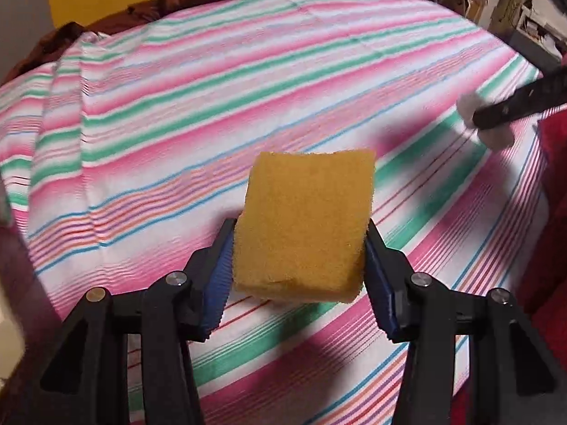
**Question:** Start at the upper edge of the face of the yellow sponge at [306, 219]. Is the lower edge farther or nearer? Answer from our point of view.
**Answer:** nearer

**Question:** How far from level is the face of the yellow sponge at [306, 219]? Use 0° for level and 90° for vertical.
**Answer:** 16 deg

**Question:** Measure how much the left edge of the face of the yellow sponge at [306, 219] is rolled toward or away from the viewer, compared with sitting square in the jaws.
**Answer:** away by 8 deg

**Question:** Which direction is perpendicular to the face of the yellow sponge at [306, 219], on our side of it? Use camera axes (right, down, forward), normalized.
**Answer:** [-0.16, -0.37, -0.92]

